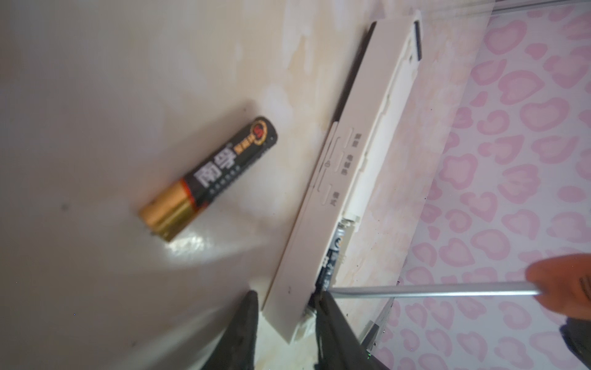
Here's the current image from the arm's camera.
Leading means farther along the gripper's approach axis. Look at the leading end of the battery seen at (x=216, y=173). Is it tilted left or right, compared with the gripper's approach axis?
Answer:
Right
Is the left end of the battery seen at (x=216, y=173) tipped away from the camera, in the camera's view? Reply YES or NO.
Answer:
NO
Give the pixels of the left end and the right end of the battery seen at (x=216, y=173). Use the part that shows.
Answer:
(x=152, y=231) and (x=271, y=123)
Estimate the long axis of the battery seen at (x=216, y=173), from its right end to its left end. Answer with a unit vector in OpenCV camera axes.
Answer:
x=-0.61, y=0.67, z=-0.43
